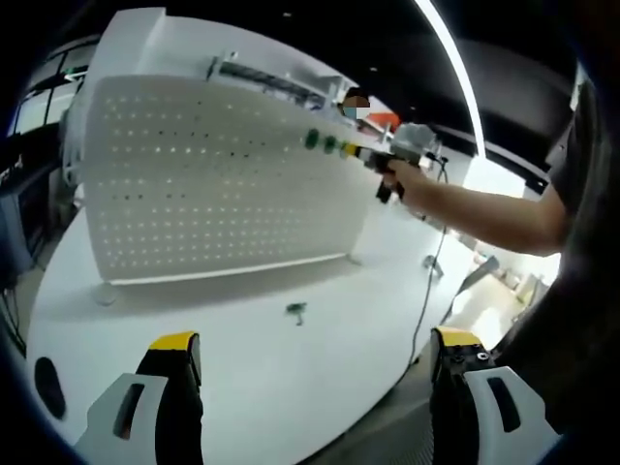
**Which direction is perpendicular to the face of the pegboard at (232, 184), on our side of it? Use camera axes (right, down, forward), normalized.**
[0.57, 0.48, -0.67]

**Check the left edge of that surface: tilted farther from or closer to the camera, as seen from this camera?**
Closer.

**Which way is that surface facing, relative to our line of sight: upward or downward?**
Down.

